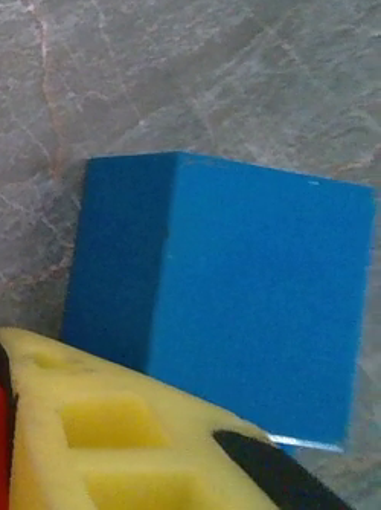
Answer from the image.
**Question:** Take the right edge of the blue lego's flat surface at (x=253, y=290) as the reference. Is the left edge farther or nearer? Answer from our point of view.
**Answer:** nearer

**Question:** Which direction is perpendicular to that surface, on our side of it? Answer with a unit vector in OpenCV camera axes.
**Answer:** (0.52, 0.10, -0.85)

